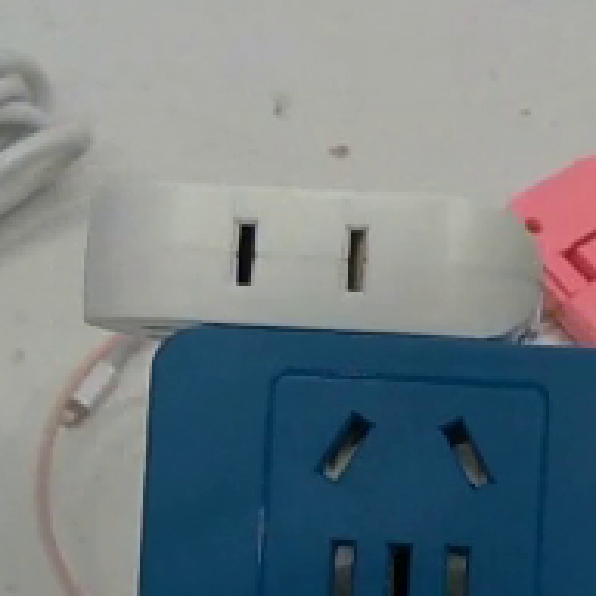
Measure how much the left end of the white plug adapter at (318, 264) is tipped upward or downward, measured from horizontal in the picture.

3 degrees upward.

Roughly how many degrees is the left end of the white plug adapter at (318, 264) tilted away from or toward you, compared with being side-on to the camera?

9 degrees away from me.

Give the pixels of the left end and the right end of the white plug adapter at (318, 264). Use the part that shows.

(85, 250) and (541, 277)

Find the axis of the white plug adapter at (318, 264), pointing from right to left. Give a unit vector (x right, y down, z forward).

(-0.99, -0.05, 0.16)

